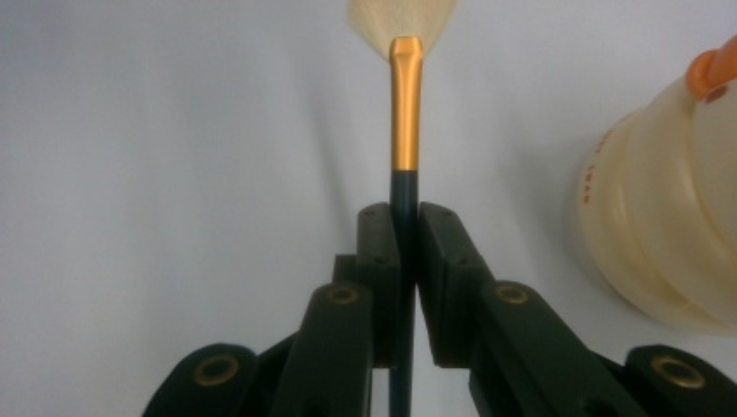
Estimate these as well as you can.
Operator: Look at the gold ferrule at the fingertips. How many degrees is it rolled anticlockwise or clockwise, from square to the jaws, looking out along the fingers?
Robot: 1 deg anticlockwise
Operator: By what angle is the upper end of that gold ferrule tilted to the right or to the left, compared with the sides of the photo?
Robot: 0 deg
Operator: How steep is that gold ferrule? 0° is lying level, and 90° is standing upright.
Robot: 19 deg
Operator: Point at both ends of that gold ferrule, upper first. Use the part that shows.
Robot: (405, 37) and (405, 169)
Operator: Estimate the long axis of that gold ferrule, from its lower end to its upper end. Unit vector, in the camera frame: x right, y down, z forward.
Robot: [-0.01, -0.99, -0.11]
